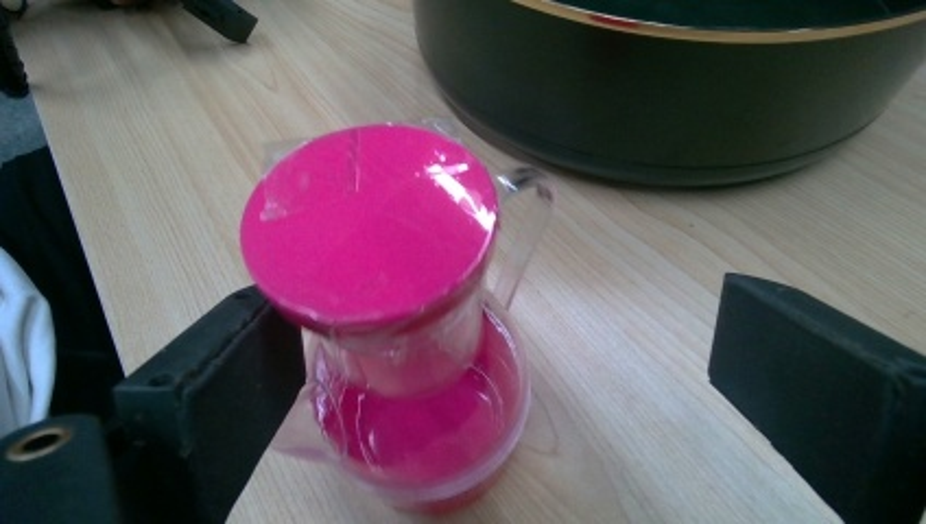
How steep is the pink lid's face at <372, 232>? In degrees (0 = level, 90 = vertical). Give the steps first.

Normal (right, down, forward): (-0.04, -0.52, -0.86)
Up: (-0.03, -0.57, -0.82)
Result: 3 degrees

